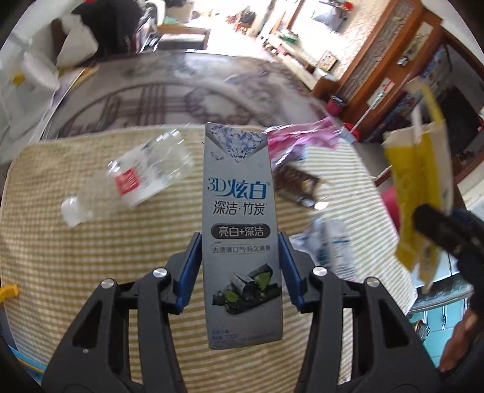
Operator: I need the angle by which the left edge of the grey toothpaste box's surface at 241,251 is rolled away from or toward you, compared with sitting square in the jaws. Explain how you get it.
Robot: Normal (right, down, forward): x=0.27, y=-0.31, z=-0.91
Line between the fingertips: x=1.00, y=0.01, z=0.02
Result: 15 deg toward me
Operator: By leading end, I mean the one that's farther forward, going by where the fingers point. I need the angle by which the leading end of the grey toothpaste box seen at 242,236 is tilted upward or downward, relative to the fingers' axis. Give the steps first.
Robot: Ends: upper 236,121; lower 247,349
Axis, lower to upper (right, down, forward): x=-0.05, y=-0.95, z=0.31
Fingers: x=-0.02, y=-0.30, z=0.95
Result: 55 deg upward
